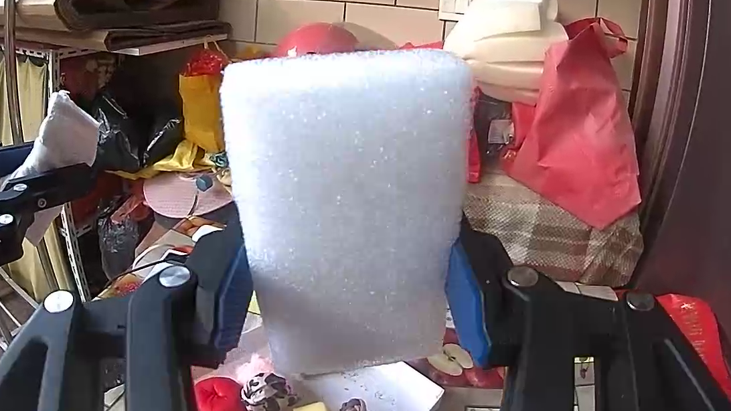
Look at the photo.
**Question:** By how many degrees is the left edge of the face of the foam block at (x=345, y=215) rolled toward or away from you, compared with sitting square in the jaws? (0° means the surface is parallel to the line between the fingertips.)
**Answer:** Toward by 6°.

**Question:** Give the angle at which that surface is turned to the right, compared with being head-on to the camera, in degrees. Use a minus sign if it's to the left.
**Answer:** 7

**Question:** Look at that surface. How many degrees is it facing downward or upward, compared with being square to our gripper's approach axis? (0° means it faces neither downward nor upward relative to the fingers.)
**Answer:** Down by 1°.

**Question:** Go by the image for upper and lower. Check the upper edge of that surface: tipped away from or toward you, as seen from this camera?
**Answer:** Toward.

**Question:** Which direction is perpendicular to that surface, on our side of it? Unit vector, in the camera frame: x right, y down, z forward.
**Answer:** (0.14, 0.52, -0.84)

